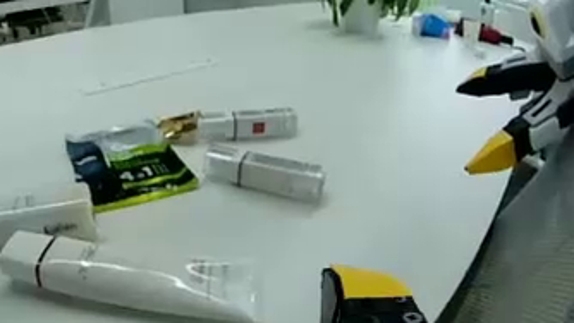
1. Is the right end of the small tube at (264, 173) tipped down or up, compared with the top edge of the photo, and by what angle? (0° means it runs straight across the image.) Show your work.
Ends: right (323, 186); left (204, 159)
Result: down by 13°
